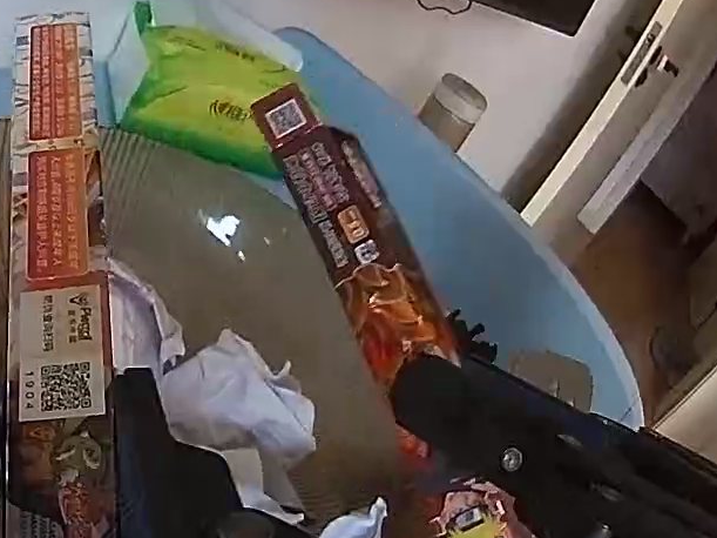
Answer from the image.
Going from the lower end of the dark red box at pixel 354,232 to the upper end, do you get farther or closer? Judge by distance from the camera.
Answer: Farther
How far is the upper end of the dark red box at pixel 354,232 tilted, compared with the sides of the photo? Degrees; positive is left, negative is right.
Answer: 27
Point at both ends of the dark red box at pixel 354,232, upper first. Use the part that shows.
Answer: 276,89 and 424,379
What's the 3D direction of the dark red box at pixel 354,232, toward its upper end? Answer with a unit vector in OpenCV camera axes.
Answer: [-0.44, -0.85, 0.29]
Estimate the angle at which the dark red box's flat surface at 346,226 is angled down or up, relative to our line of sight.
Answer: Up by 17 degrees
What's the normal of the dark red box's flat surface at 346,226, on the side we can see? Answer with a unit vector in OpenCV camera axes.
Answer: [-0.16, -0.24, -0.96]
